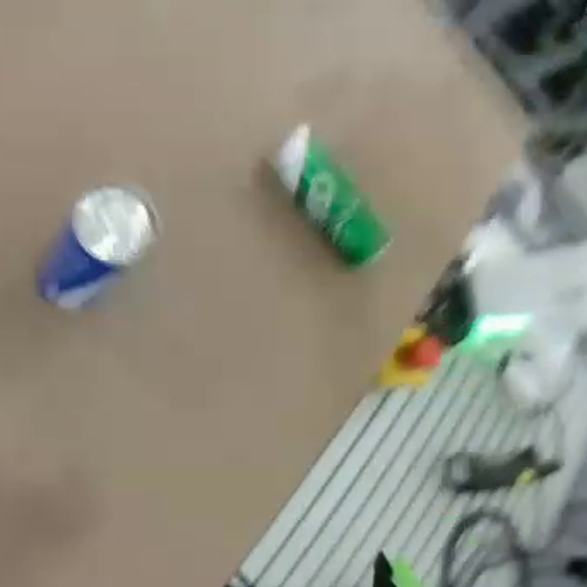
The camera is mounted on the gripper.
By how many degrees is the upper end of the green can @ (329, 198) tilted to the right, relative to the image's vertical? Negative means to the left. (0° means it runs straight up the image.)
-38
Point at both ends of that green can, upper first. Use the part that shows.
(281, 139) and (375, 259)
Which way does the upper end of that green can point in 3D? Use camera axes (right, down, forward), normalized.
(-0.61, -0.77, -0.19)
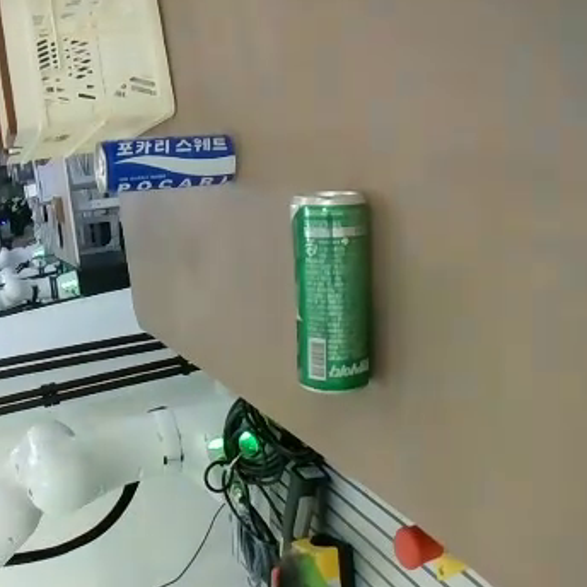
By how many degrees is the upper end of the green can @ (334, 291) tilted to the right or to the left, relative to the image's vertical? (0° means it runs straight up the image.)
1 degree to the left
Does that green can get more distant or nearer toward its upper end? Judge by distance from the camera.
nearer
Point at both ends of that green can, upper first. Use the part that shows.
(330, 191) and (335, 391)
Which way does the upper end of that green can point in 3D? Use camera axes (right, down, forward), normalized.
(-0.03, -0.98, -0.19)
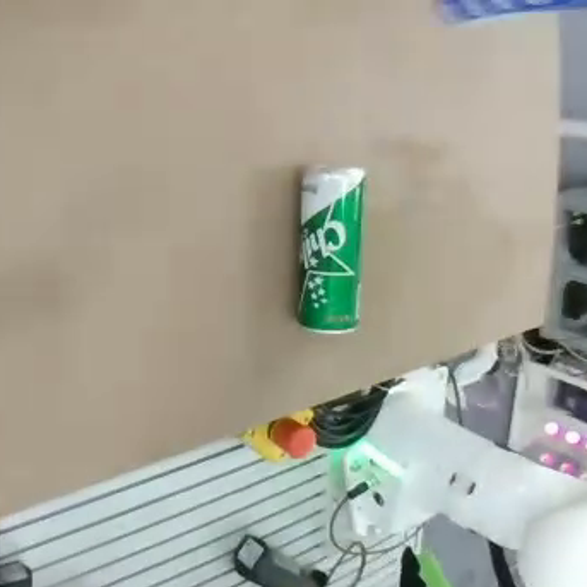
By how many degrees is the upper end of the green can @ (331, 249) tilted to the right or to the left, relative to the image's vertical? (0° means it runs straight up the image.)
4 degrees to the right
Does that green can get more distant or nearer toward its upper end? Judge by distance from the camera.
nearer
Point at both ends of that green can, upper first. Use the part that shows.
(337, 166) and (324, 333)
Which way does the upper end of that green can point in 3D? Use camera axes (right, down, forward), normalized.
(0.07, -0.97, -0.25)
